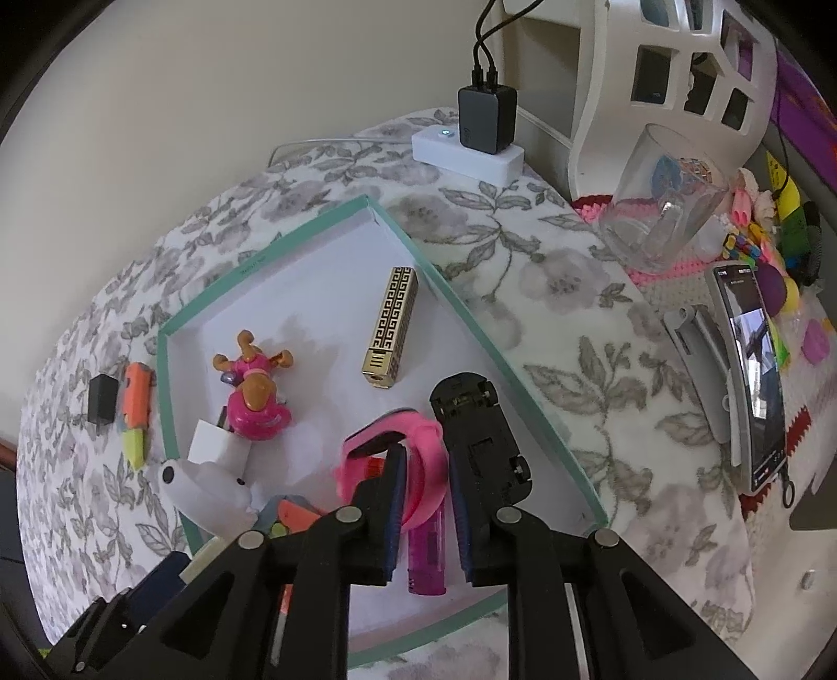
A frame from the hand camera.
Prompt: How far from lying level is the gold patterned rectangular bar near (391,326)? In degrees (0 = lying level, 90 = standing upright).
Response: 0°

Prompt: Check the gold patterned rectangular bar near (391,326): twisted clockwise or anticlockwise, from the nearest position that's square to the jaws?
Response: clockwise

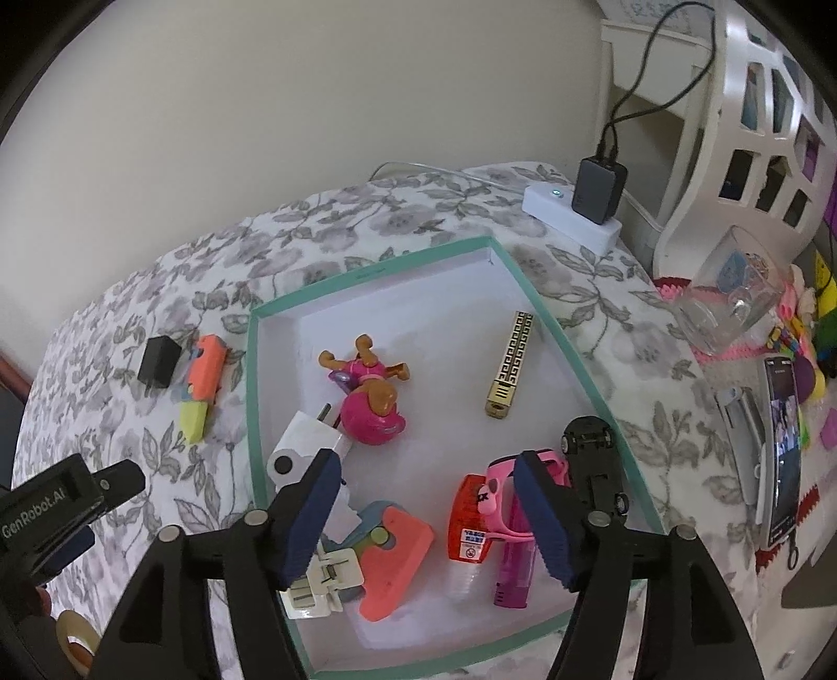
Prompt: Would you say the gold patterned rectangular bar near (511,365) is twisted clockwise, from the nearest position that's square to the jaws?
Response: yes

